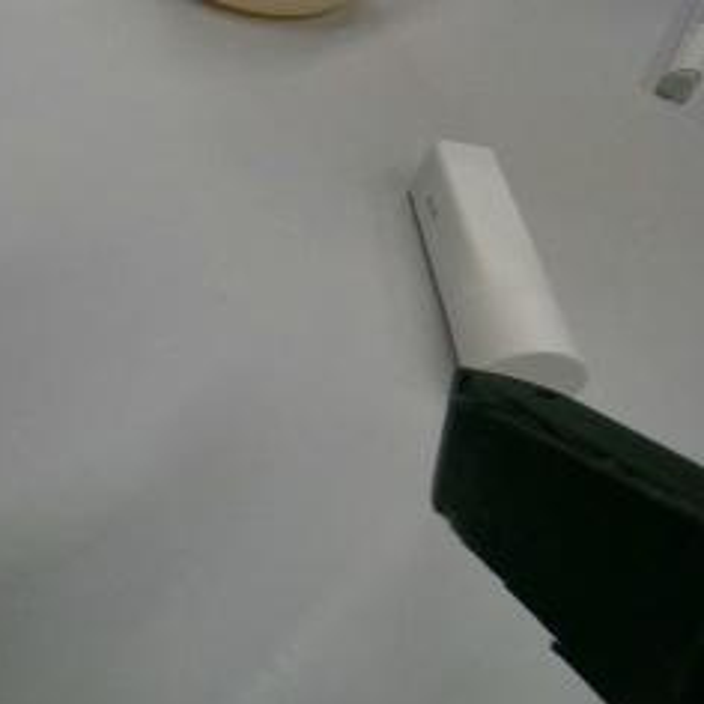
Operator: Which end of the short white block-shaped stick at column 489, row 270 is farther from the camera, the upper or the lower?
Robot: the upper end
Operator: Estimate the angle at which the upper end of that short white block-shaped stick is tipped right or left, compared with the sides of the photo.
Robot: 22 degrees left
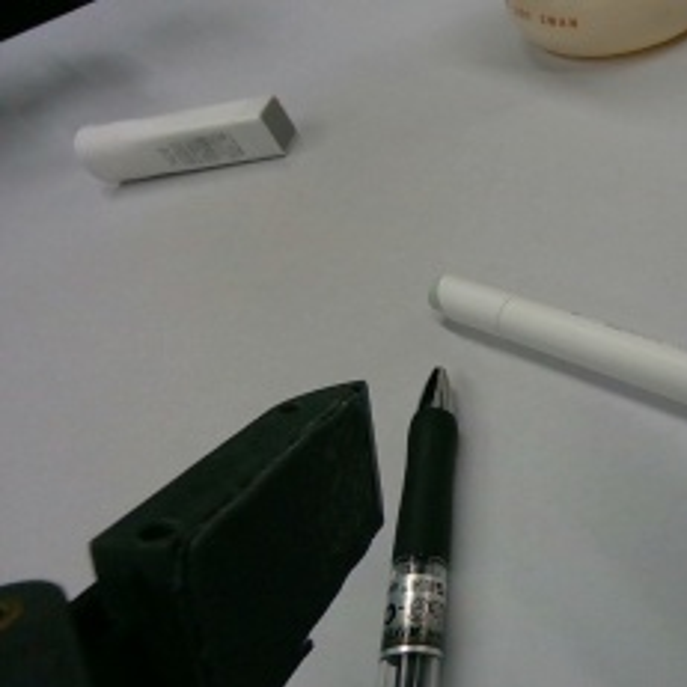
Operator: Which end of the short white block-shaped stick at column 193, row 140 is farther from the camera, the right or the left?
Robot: the left end
